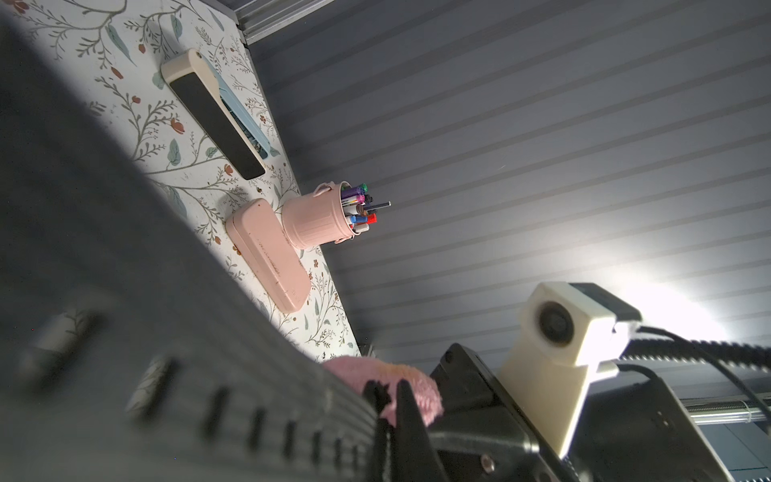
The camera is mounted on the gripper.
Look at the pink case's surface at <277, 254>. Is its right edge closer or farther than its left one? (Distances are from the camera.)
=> Farther.
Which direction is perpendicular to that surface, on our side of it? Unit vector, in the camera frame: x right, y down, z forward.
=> (0.93, -0.20, -0.30)
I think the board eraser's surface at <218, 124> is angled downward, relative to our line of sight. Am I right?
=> Yes.
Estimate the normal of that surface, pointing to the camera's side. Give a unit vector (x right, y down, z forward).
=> (0.10, 0.70, -0.70)
